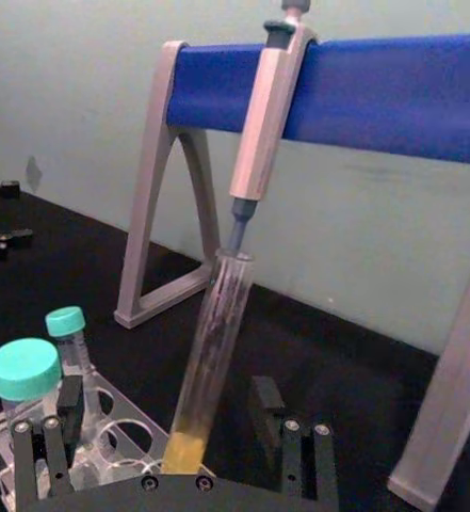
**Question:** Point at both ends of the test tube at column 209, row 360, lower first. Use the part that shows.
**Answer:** column 179, row 478 and column 237, row 252

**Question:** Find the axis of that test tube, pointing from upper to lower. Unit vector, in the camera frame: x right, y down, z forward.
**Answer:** x=-0.23, y=0.94, z=0.26

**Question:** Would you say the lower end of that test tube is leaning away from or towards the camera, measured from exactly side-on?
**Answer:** away

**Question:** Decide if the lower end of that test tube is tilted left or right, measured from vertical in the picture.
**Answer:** left

